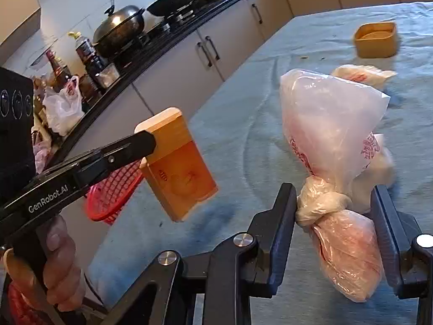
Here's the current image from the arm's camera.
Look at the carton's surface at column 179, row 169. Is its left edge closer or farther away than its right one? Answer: closer
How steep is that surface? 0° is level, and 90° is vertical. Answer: 83°
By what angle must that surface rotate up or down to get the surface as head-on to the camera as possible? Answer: turn it 21° up
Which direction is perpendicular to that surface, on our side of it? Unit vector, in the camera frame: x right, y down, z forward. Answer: (0.33, 0.33, -0.89)
